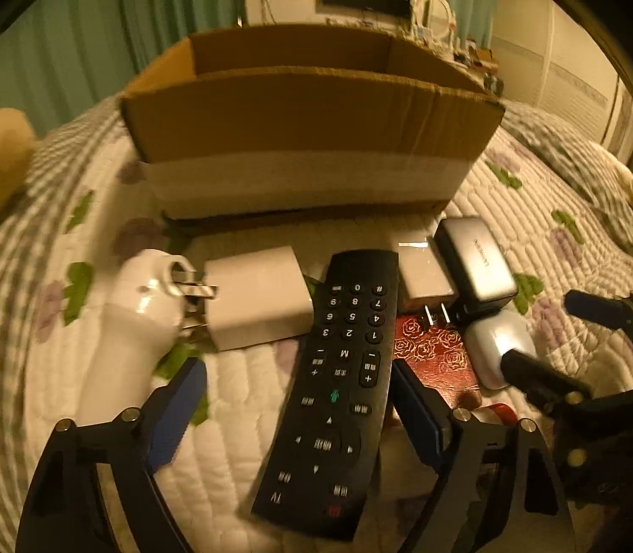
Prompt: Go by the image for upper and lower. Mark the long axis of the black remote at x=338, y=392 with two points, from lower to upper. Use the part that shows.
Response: x=299, y=532 and x=363, y=246

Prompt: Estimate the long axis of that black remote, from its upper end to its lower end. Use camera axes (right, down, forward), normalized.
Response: (-0.22, 0.71, -0.67)

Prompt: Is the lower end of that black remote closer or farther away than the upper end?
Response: closer

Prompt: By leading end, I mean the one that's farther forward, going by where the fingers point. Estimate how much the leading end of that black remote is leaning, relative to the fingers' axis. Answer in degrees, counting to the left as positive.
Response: -19

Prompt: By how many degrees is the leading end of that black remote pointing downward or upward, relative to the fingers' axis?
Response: upward by 36°

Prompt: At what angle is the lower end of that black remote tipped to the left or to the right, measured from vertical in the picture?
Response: to the left by 13°

